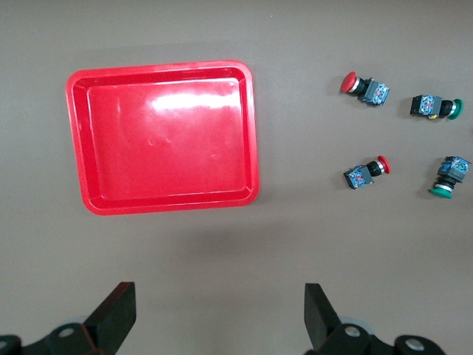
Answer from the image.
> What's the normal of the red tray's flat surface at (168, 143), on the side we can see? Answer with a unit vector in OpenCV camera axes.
x=0.01, y=0.14, z=-0.99
